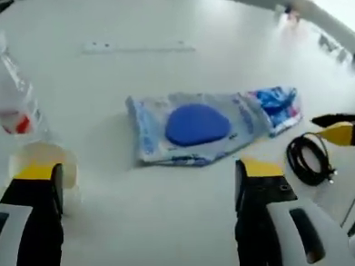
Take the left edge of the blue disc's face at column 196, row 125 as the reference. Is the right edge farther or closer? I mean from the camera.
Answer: Farther
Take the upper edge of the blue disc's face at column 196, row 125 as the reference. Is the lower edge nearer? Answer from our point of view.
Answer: Yes
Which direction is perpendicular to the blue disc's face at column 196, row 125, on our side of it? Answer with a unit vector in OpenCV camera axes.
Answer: [0.22, -0.54, -0.81]
